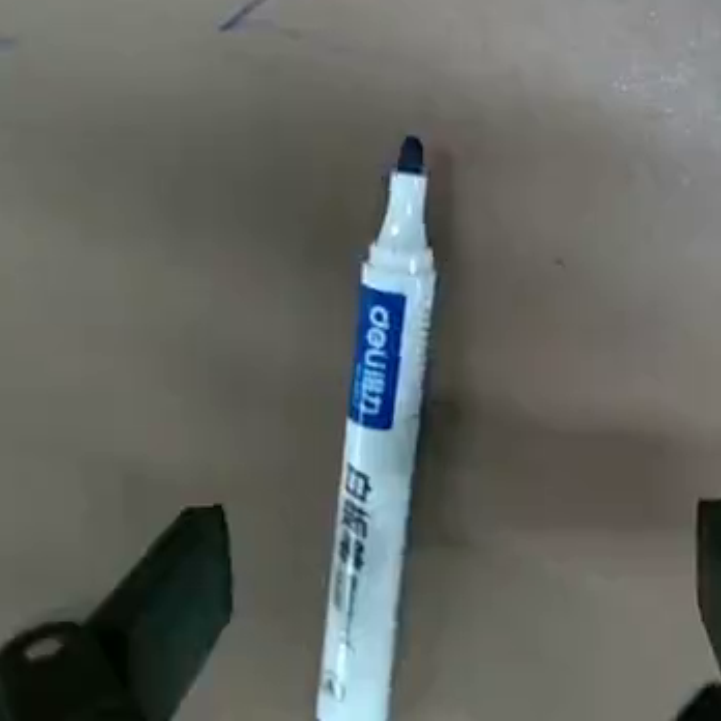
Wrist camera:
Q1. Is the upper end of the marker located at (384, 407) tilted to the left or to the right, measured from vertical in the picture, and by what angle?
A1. Right by 7°

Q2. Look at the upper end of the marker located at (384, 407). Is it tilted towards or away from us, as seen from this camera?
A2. Towards

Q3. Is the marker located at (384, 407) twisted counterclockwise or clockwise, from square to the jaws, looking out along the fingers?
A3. CW

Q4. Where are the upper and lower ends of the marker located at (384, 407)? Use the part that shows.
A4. (417, 138) and (348, 720)

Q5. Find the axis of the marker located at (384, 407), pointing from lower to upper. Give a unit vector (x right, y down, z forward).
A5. (0.10, -0.95, -0.29)

